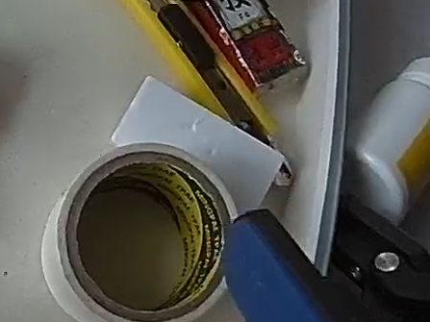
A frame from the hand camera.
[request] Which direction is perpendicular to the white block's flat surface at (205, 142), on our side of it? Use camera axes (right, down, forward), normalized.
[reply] x=0.23, y=-0.07, z=-0.97
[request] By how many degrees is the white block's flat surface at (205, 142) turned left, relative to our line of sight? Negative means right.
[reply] -12
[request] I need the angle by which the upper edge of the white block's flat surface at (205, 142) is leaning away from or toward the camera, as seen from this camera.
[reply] away by 6 degrees
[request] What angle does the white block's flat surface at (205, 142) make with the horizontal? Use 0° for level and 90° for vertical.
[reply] 17 degrees
